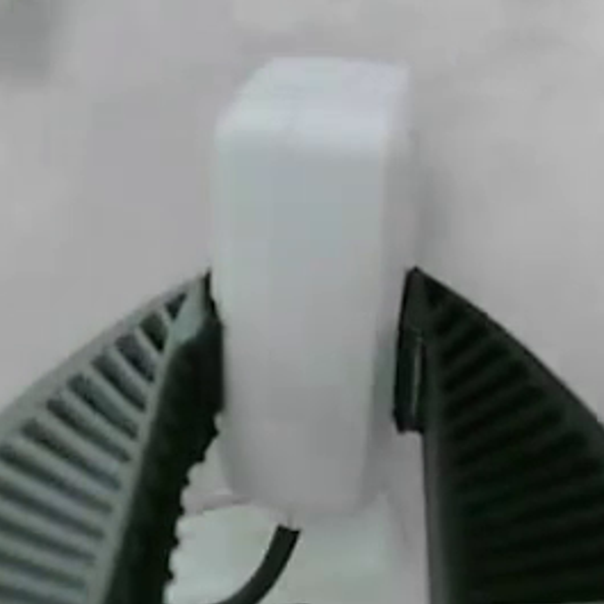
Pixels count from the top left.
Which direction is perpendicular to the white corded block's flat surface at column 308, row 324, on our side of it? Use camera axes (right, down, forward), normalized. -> [-0.07, 0.48, -0.88]
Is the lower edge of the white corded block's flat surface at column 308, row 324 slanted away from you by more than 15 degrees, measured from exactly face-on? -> Yes.
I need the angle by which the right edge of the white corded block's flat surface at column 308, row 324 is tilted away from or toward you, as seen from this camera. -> 4 degrees toward.
